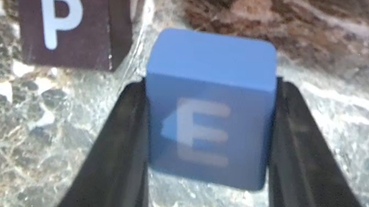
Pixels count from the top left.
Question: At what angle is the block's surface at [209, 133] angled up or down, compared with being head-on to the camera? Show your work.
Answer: Normal (right, down, forward): x=-0.19, y=0.64, z=-0.74
Result: down by 44°

